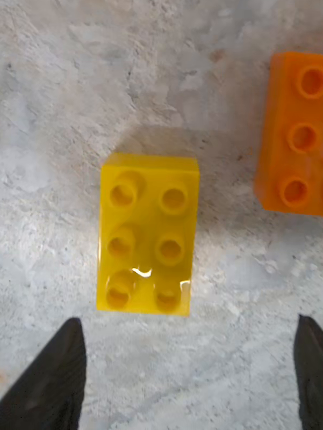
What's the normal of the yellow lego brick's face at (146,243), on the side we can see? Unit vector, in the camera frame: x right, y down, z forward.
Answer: x=-0.09, y=0.38, z=-0.92
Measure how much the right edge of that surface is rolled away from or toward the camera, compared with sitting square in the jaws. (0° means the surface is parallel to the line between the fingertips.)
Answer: 1 degree toward
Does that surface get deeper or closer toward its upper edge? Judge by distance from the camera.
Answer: closer
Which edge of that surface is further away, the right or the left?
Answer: left
